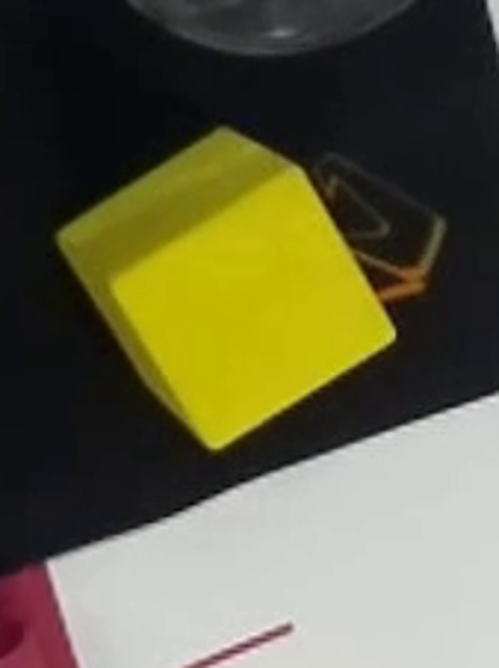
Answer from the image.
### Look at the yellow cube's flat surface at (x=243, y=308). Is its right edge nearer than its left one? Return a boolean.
False

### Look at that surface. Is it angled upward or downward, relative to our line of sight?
Down

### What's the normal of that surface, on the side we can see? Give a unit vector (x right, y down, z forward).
x=0.31, y=0.30, z=-0.90

